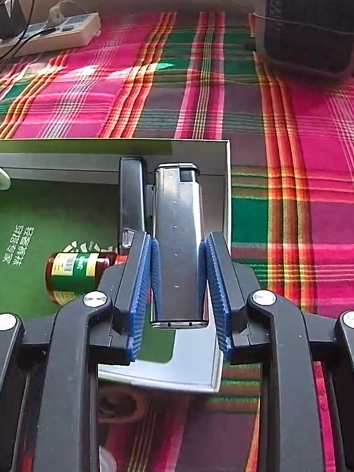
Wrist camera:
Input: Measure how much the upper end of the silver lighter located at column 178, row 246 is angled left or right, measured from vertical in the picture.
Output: 2 degrees left.
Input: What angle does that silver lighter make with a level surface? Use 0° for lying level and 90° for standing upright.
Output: 1 degree.
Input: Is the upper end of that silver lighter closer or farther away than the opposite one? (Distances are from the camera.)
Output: Farther away.
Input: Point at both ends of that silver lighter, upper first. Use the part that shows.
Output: column 176, row 163 and column 181, row 328
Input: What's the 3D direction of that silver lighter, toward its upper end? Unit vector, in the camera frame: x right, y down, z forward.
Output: x=-0.02, y=-0.87, z=0.49
